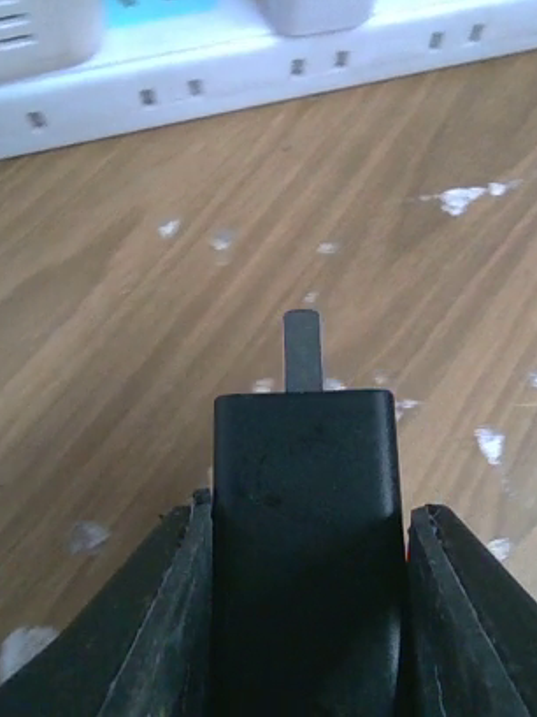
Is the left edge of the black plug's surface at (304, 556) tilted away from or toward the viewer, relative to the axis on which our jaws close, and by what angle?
toward by 2°
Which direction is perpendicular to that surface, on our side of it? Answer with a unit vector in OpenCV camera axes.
x=-0.03, y=-0.27, z=-0.96
